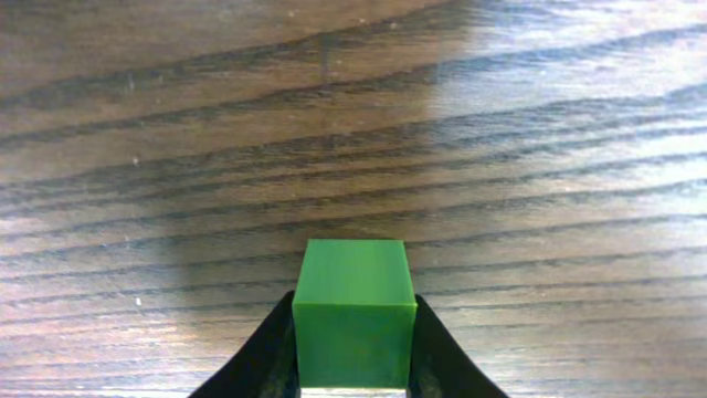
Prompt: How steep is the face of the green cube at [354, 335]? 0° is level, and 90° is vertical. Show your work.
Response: Normal (right, down, forward): x=0.00, y=0.30, z=-0.95
Up: x=-0.02, y=0.40, z=-0.92
Result: 6 degrees

